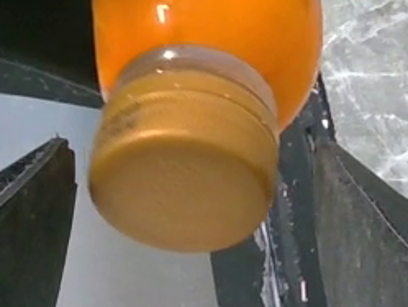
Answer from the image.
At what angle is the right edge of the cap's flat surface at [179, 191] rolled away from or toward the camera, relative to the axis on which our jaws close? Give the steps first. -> Normal (right, down, forward): x=-0.07, y=0.63, z=-0.77
Line between the fingertips: x=1.00, y=0.00, z=-0.03
Result: toward by 3 degrees
